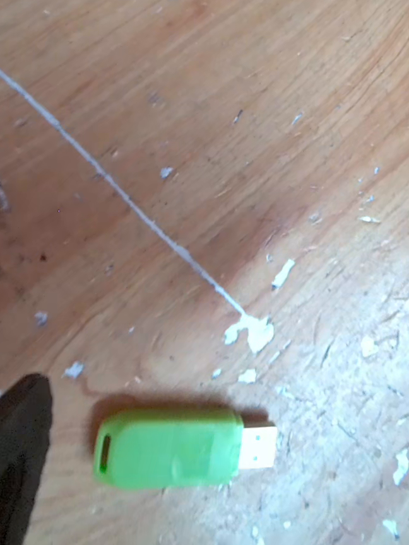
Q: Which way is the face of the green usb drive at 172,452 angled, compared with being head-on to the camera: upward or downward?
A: down
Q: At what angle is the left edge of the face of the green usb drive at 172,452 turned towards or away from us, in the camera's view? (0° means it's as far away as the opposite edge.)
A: towards by 6°
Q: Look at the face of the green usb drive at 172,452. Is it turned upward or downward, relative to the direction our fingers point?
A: up
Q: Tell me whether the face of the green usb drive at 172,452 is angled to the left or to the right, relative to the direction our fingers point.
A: right
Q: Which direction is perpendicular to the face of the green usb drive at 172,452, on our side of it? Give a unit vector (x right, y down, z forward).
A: [0.14, 0.24, -0.96]
